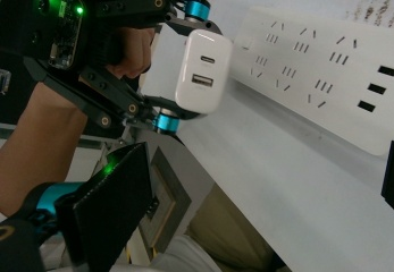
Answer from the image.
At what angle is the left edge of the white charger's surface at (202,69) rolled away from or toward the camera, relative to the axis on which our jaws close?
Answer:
7° toward
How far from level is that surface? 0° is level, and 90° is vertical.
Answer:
57°
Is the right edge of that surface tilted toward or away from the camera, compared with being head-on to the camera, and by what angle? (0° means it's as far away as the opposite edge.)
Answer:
1° toward
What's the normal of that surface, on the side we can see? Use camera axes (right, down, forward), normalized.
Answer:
(-0.04, 0.19, -0.98)
